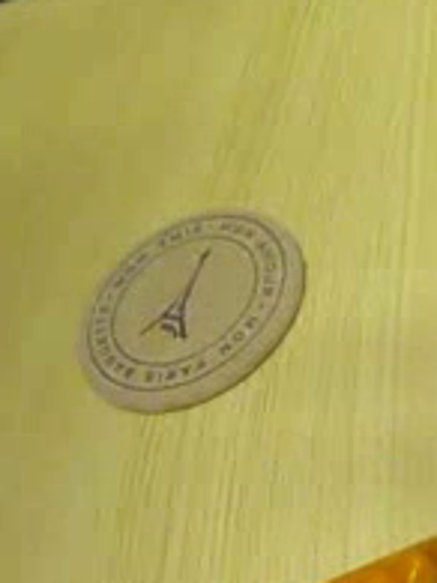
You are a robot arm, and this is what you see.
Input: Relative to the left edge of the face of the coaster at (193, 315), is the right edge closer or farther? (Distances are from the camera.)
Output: closer
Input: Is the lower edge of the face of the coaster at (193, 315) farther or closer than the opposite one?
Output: closer
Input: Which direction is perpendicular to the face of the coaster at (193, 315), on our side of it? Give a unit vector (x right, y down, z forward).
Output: x=-0.47, y=-0.60, z=-0.65
